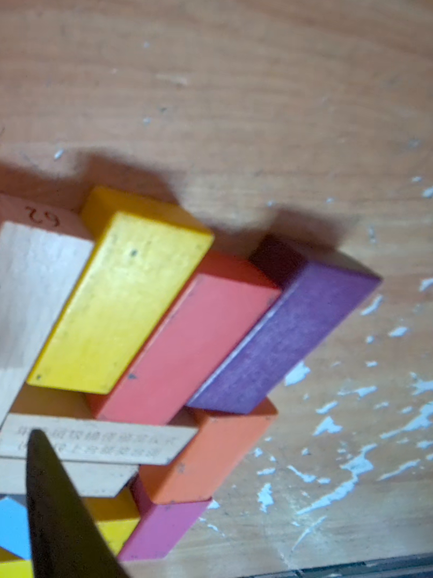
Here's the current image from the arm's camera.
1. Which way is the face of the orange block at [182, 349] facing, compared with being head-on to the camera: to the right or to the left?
right
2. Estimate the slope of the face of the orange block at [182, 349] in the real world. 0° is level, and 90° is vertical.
1 deg
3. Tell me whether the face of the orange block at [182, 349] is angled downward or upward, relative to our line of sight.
down
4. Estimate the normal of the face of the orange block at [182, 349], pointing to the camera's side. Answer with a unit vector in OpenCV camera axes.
x=0.52, y=0.61, z=-0.60
